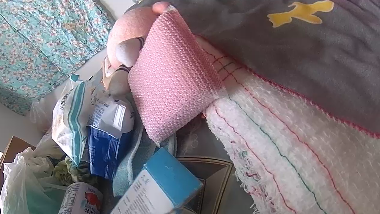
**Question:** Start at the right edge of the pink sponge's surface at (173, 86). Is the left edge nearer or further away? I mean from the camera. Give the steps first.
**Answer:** Normal (right, down, forward): [-0.56, 0.21, -0.80]
Result: further away

